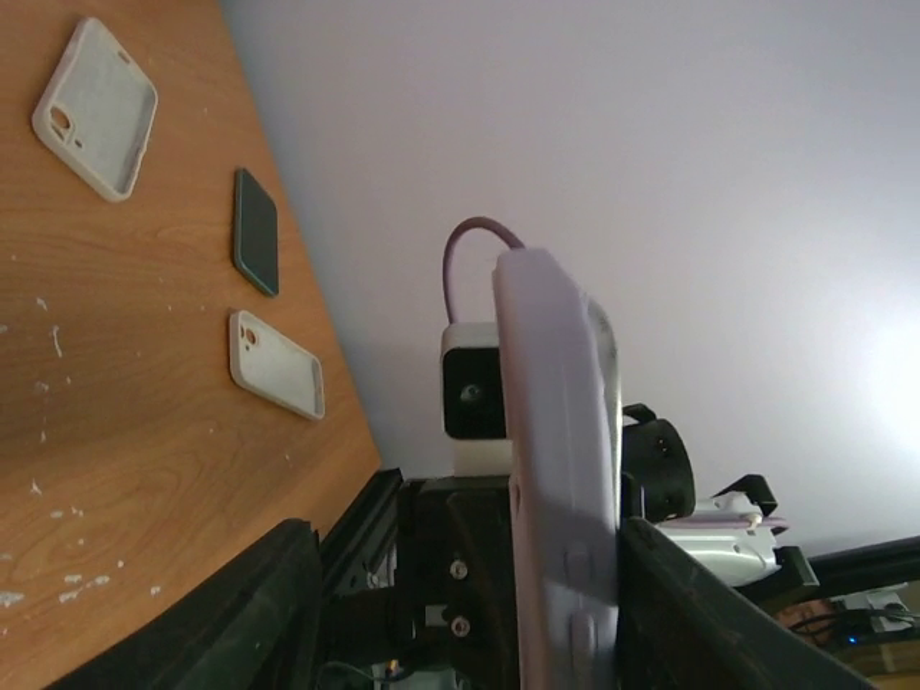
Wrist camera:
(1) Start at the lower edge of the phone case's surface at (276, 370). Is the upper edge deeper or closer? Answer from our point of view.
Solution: Deeper
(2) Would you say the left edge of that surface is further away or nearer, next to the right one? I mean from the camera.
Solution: Nearer
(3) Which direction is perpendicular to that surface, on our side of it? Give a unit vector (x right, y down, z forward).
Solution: x=0.94, y=-0.28, z=-0.18
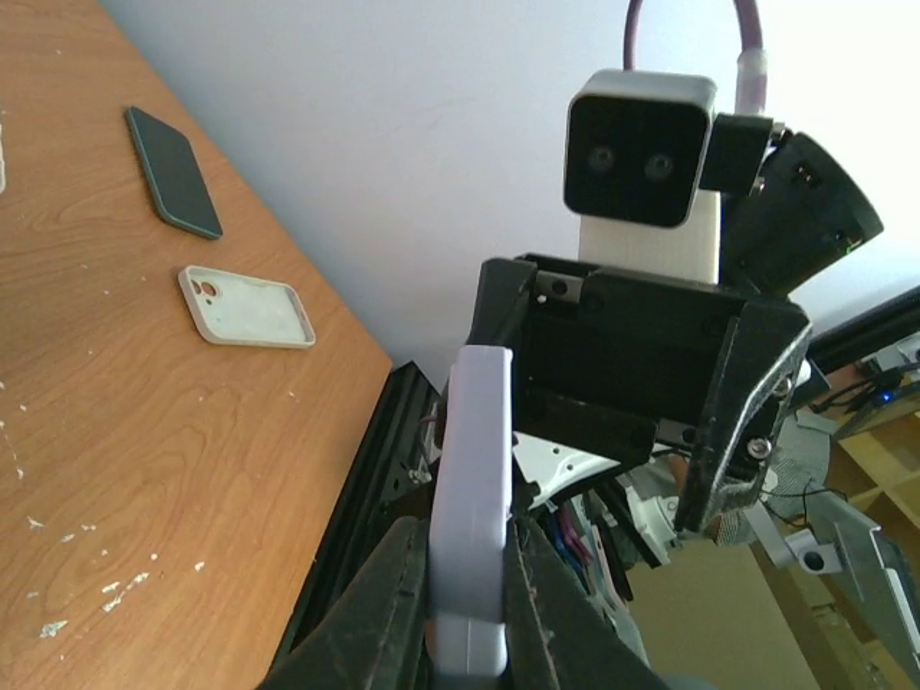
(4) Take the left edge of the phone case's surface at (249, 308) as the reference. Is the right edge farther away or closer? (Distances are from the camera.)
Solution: Farther away
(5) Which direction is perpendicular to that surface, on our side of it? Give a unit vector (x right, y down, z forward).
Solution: x=0.81, y=-0.50, z=-0.30
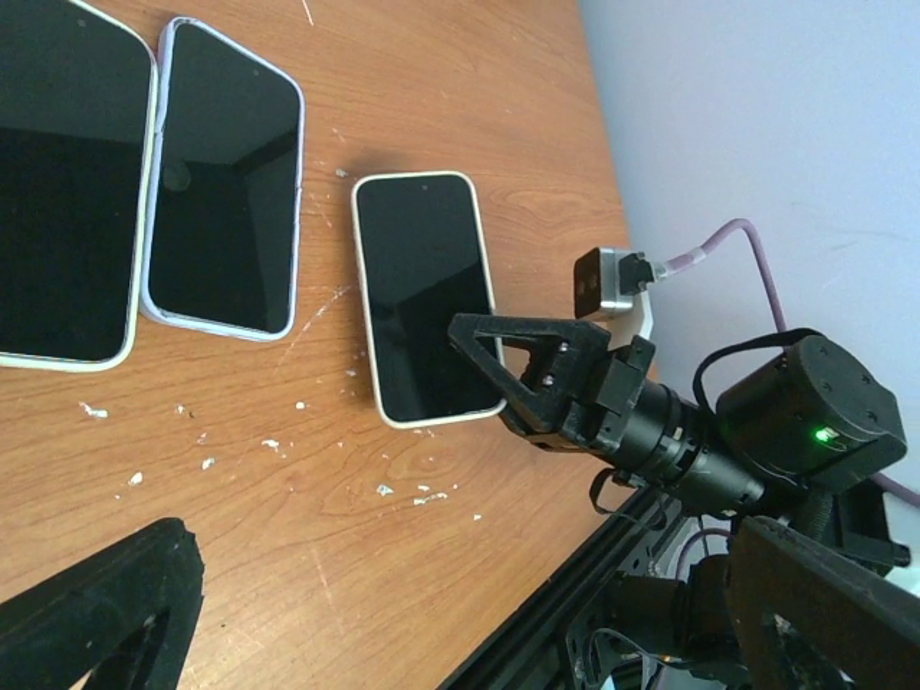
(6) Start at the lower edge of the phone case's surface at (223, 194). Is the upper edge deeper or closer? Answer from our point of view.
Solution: Deeper
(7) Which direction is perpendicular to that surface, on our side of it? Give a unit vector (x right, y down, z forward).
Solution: x=0.79, y=-0.16, z=-0.59
